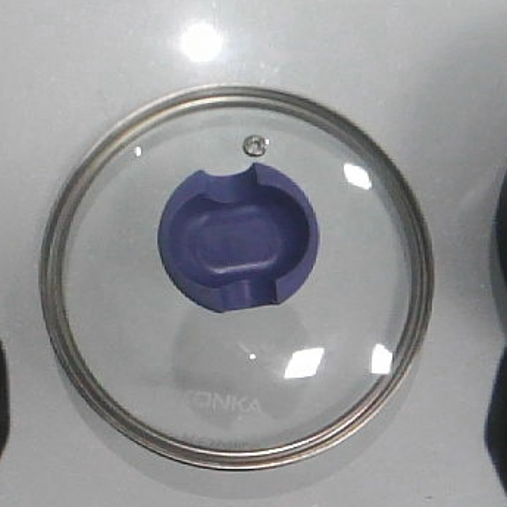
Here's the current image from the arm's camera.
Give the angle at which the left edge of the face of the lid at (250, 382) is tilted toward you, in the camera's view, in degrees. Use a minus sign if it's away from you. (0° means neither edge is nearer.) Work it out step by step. Normal (right, down, forward): x=0.04, y=-0.23, z=-0.97
Result: 2
